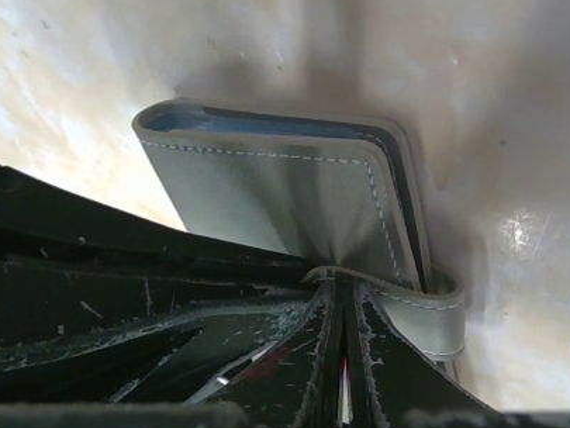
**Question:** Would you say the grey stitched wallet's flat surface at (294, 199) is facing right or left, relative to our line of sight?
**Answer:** Left.

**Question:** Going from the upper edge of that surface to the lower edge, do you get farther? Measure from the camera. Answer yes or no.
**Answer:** Yes.

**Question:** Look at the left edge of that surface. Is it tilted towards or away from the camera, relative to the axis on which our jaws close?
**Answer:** Away.

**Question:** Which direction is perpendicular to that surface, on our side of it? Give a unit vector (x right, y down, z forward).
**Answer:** [-0.50, 0.61, -0.61]

